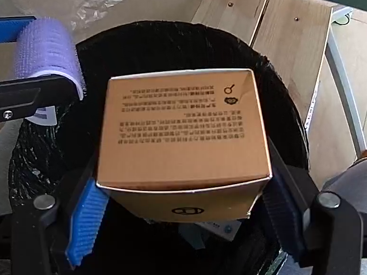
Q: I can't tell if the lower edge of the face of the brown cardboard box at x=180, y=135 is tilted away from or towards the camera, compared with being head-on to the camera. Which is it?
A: Towards the camera.
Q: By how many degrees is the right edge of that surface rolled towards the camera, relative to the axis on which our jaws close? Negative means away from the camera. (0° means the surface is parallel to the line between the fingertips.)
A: 4
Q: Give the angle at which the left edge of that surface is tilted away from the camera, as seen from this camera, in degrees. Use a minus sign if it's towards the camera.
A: 6
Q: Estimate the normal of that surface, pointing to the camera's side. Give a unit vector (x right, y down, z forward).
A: (-0.08, -0.42, -0.90)
